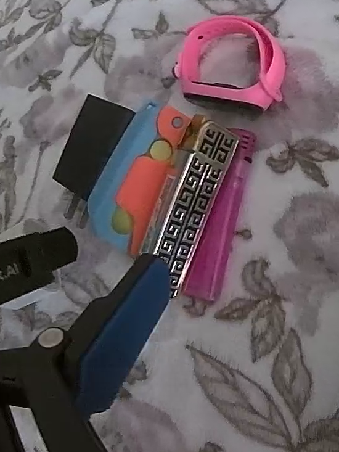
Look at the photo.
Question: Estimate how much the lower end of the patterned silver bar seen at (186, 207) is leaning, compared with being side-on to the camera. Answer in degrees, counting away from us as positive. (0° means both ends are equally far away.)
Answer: 3

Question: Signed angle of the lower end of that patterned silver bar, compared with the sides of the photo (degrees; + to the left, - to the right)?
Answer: 20

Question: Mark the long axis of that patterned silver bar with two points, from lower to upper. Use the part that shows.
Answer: (158, 290) and (219, 124)

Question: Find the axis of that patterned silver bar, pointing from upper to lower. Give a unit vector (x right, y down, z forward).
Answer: x=-0.35, y=0.93, z=0.12

